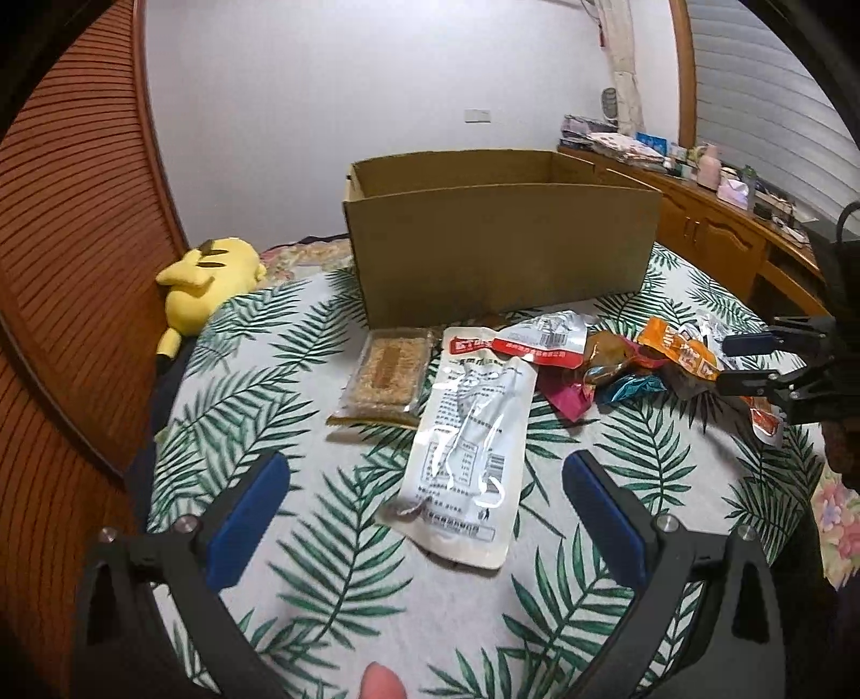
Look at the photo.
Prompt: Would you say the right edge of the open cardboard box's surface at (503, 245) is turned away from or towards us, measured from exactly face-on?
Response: away

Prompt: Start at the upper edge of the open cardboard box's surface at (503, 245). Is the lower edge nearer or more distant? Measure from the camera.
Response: more distant

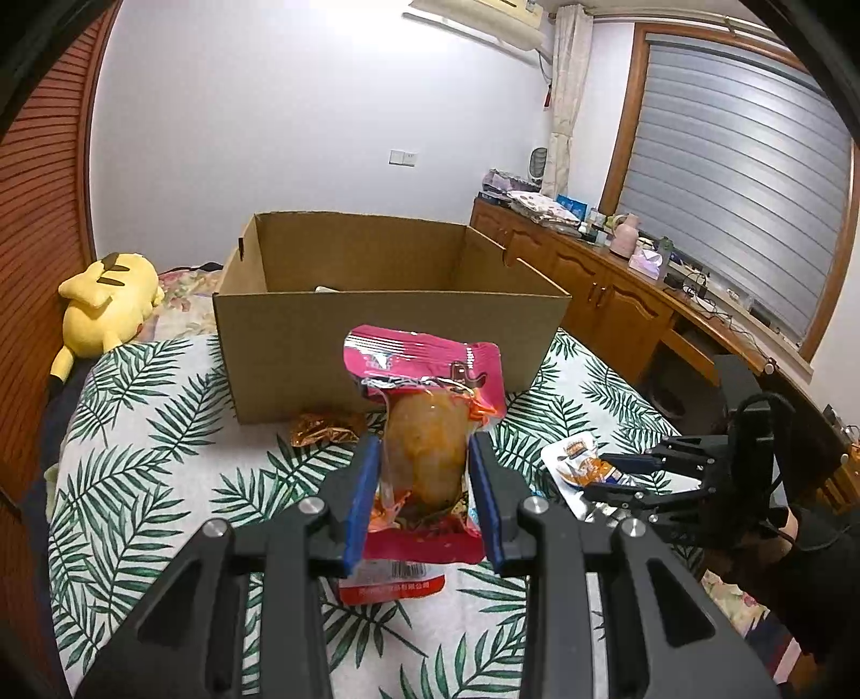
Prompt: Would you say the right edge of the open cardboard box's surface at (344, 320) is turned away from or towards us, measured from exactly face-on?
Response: away

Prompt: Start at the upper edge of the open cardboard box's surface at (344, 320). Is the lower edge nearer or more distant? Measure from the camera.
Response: more distant

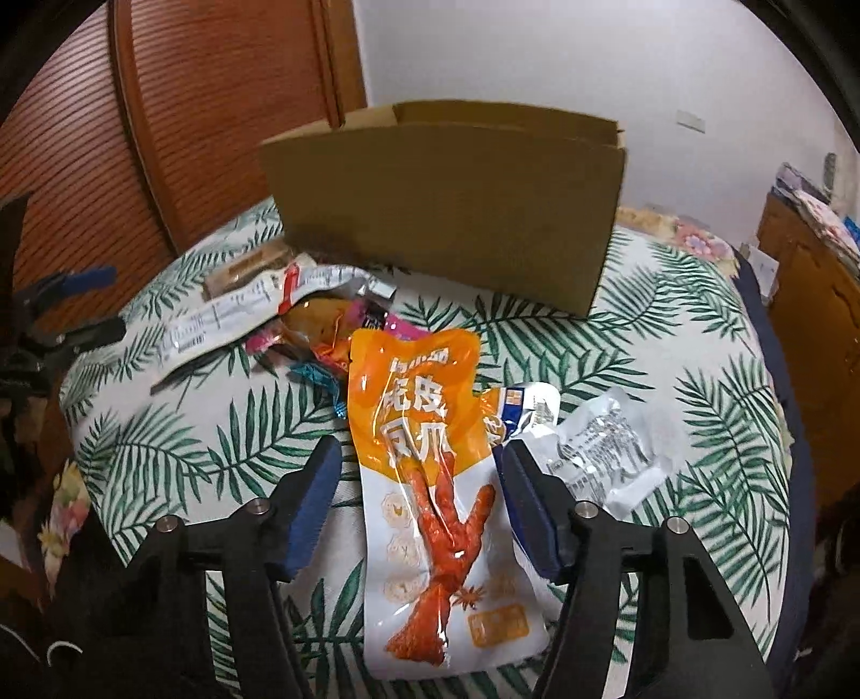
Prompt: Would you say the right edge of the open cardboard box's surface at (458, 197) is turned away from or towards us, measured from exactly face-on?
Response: towards

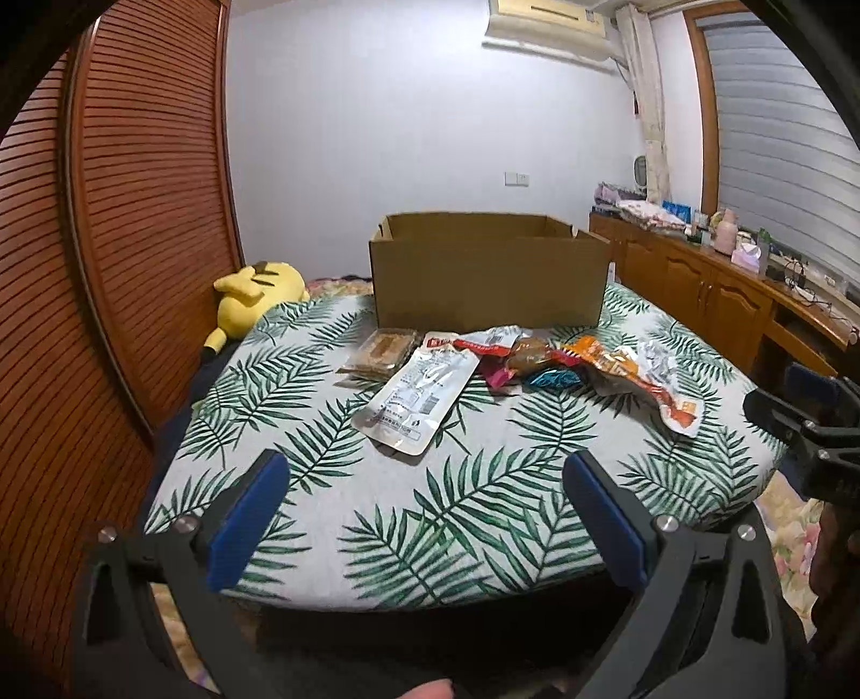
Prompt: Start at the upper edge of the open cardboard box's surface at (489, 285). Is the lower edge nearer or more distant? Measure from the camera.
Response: more distant

